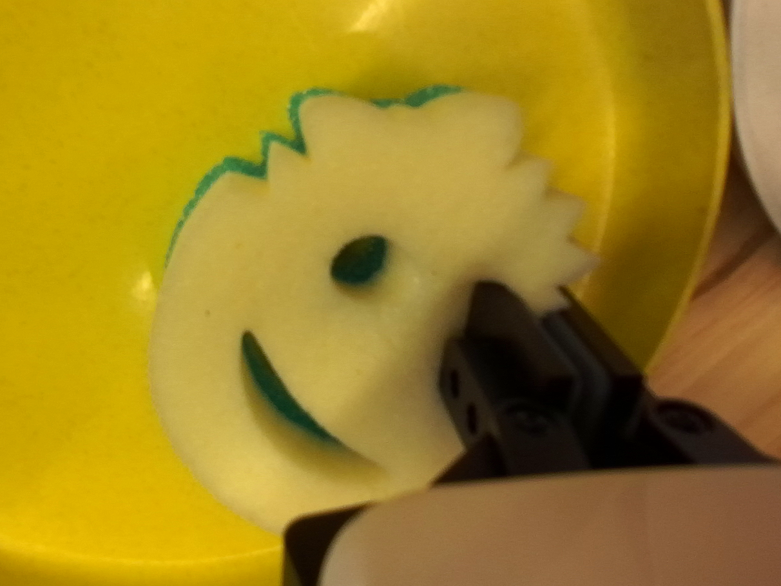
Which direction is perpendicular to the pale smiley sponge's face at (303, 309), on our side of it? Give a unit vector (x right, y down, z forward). (0.24, 0.31, -0.92)
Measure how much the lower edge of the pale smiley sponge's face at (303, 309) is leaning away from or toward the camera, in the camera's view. 20 deg away
